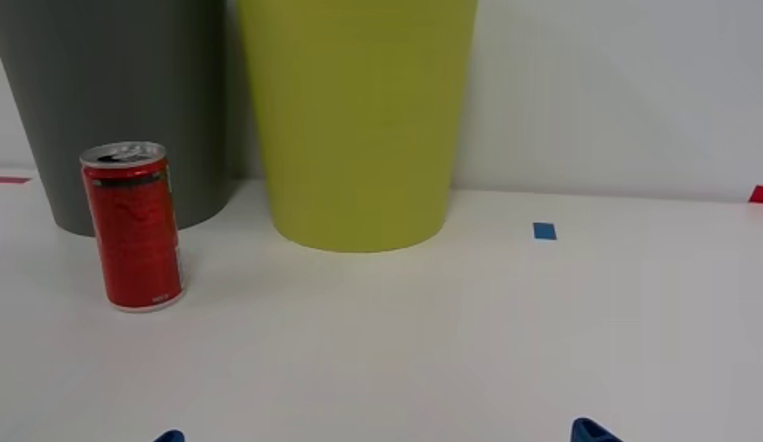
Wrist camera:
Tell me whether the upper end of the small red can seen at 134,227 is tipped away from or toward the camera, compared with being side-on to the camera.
Toward

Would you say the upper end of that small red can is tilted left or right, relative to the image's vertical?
Left

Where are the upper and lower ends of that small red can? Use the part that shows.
122,142 and 147,310

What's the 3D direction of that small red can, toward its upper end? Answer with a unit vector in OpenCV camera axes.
(0.03, -0.93, -0.37)

